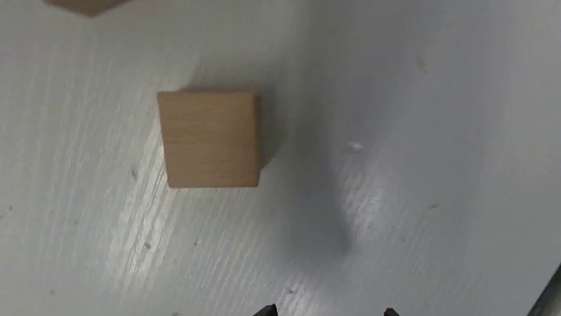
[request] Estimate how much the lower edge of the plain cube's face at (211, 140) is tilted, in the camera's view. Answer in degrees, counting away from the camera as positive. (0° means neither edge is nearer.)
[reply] 8
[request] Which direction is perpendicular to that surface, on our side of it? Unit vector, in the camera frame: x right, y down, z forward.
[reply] (0.00, 0.18, -0.98)
